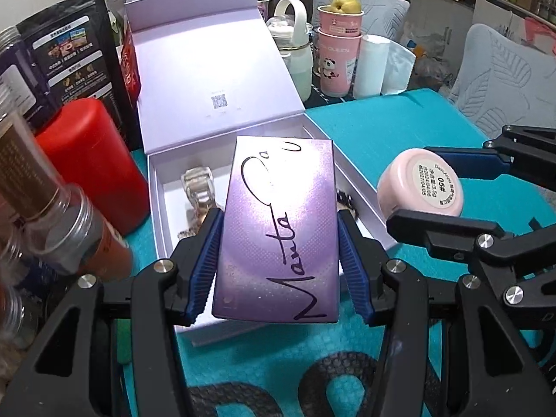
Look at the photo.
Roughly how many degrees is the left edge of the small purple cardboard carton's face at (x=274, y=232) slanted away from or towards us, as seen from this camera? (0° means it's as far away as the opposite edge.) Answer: towards by 2°
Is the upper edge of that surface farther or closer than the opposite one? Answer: farther
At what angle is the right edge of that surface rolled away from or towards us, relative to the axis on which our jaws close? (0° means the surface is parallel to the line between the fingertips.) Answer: away by 1°
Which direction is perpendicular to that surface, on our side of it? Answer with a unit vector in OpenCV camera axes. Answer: [0.04, -0.36, -0.93]
